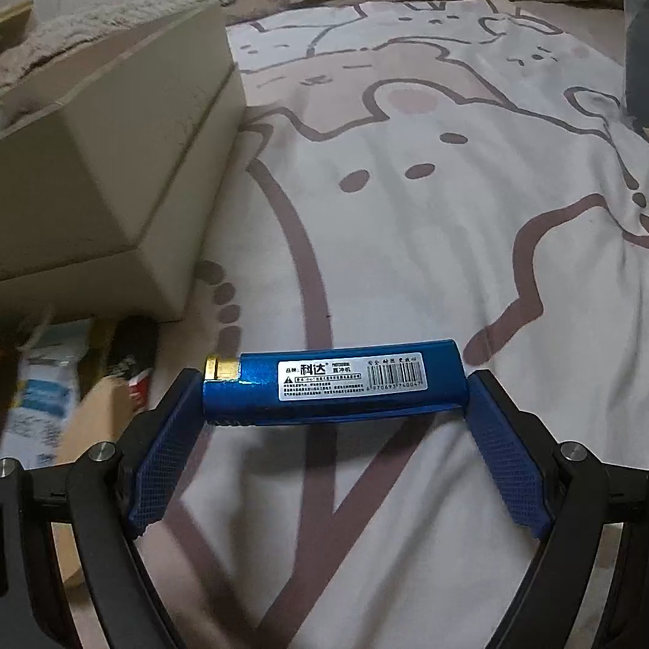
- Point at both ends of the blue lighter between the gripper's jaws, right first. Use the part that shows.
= (465,372) and (202,391)
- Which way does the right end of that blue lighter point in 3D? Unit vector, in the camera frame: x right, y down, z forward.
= [1.00, -0.07, 0.03]
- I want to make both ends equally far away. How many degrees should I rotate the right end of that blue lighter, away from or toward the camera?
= Turn it toward the camera by 3 degrees
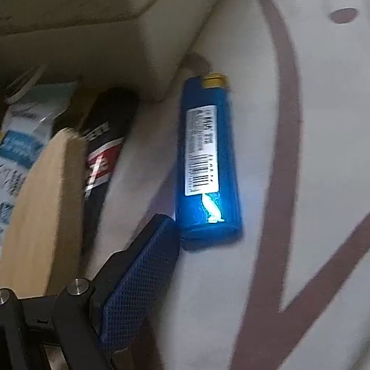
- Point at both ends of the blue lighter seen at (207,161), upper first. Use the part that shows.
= (208,73) and (210,249)
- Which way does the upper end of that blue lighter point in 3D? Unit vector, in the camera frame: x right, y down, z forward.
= [0.03, -0.87, 0.50]
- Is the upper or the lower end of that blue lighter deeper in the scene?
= The upper end
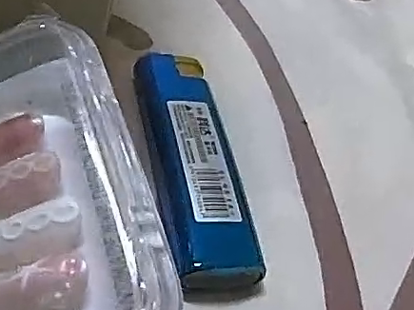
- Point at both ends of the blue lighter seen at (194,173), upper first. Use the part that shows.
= (153,50) and (226,297)
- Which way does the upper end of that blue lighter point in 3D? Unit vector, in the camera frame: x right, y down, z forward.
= [-0.25, -0.73, 0.63]
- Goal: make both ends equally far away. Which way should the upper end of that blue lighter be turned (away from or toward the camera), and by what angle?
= Turn it toward the camera by 40 degrees
